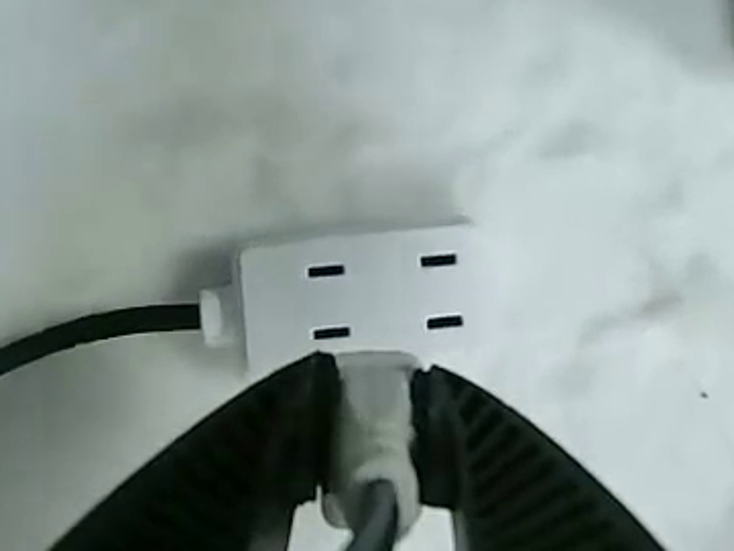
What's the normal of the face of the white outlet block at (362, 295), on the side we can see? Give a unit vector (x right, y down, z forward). x=0.04, y=-0.11, z=-0.99
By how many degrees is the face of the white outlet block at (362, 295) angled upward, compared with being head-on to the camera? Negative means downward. 5
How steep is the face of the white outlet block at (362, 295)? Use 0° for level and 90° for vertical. 2 deg
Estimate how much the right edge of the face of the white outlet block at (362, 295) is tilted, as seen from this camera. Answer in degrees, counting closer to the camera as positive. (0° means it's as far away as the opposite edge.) -2
